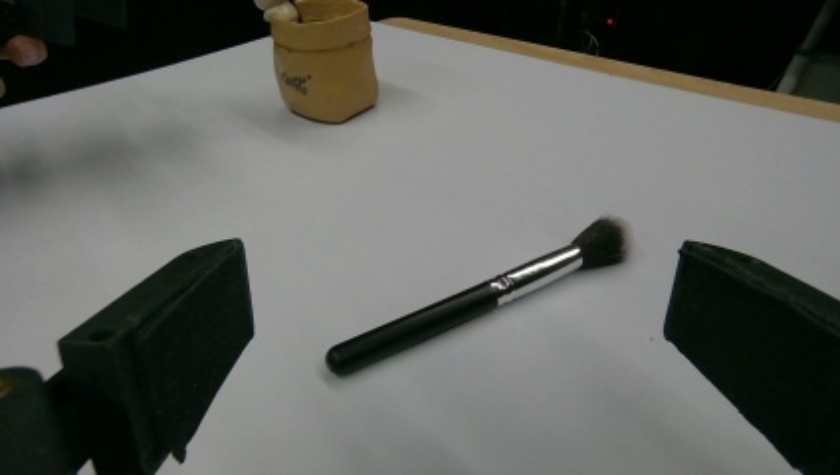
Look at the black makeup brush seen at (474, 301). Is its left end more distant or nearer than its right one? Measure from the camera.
nearer
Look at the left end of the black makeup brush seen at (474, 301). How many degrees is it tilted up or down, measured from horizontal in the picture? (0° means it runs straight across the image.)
down by 24 degrees
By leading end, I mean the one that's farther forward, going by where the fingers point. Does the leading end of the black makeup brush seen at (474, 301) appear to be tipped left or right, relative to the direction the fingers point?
right
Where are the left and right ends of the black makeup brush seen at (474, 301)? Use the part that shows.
(327, 367) and (627, 233)
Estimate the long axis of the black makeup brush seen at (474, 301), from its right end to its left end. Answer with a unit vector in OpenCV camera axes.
(-0.90, 0.35, -0.27)
